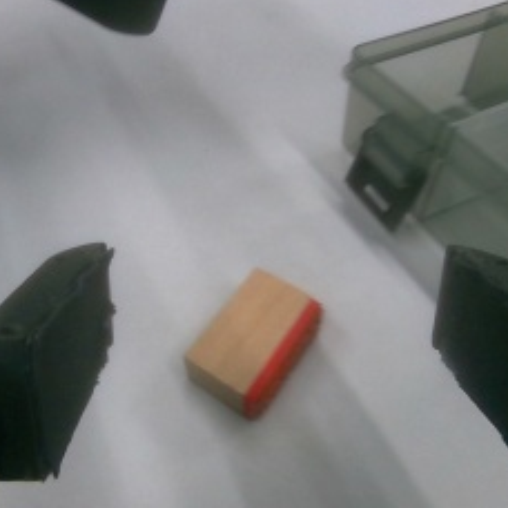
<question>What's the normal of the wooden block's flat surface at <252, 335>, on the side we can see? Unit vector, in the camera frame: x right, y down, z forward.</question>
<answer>(-0.01, -0.60, -0.80)</answer>
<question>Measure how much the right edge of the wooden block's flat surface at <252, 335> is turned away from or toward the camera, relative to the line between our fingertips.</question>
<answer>Toward by 3 deg.</answer>
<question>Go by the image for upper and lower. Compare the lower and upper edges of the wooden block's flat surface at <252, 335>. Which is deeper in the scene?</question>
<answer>Upper.</answer>
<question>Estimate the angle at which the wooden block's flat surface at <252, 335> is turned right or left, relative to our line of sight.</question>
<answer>Left by 1 deg.</answer>
